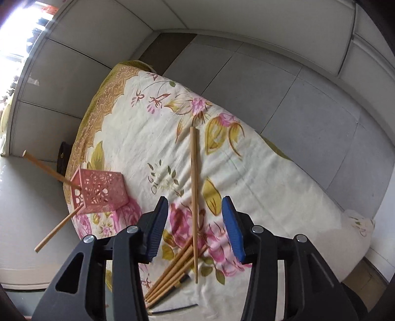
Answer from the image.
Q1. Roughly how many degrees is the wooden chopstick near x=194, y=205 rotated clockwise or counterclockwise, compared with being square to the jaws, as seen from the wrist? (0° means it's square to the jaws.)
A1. counterclockwise by 1°

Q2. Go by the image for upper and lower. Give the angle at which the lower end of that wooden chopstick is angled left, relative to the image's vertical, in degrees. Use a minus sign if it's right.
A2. -1

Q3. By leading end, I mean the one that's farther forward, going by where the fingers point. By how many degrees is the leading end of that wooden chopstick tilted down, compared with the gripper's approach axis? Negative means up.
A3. -68

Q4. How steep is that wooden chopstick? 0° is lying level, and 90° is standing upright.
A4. 0°

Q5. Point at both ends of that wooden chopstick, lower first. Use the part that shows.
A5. x=196, y=283 and x=193, y=126

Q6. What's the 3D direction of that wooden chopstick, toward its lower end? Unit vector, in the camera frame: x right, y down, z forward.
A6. x=0.02, y=0.99, z=-0.15

